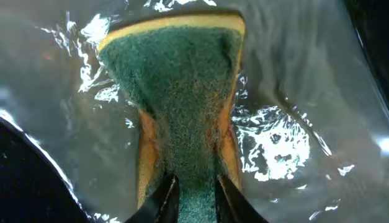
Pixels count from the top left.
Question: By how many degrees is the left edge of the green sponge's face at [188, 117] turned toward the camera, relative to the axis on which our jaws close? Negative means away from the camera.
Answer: -3

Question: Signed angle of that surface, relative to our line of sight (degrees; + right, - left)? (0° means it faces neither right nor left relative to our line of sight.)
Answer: -6

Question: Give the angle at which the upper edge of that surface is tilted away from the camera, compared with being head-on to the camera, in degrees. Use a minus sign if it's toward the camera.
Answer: -5

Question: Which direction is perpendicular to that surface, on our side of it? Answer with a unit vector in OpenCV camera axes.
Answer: [-0.07, 0.05, -1.00]

